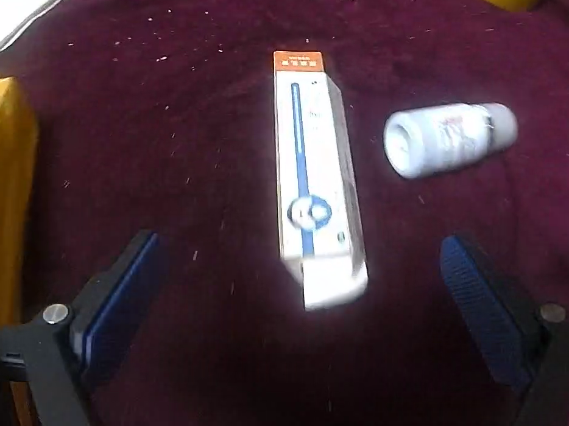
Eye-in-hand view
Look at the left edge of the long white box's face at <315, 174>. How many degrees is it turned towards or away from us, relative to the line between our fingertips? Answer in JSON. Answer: {"direction": "towards", "degrees": 5}
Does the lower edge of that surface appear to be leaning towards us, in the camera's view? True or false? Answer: True.
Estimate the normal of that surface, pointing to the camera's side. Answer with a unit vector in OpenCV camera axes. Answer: x=0.06, y=-0.42, z=-0.91
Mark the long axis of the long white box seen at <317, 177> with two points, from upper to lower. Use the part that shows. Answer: <301, 47> and <332, 307>
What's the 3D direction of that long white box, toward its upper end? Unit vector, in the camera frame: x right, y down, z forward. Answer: x=-0.06, y=-0.91, z=0.41
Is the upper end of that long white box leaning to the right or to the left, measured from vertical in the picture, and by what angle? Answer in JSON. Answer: {"direction": "left", "degrees": 7}
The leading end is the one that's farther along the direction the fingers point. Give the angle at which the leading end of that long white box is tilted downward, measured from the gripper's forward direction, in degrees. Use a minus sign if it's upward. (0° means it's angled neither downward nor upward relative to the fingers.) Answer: -38
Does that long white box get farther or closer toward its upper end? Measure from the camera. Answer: Farther.
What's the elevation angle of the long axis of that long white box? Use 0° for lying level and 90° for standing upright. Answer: 1°.
